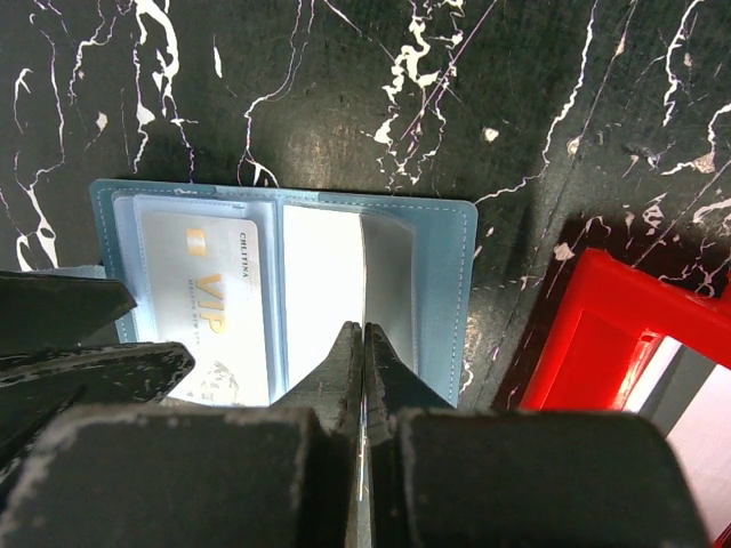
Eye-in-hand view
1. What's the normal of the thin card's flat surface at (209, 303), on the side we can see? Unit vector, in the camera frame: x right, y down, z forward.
[-0.23, 0.25, -0.94]
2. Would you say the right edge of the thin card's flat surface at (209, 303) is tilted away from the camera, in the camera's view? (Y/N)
N
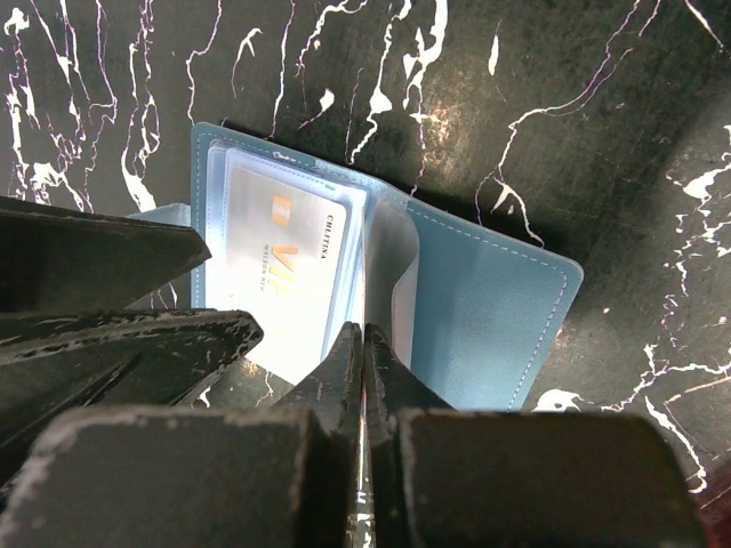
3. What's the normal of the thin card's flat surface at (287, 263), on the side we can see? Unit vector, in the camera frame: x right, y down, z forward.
[-0.46, 0.32, -0.82]
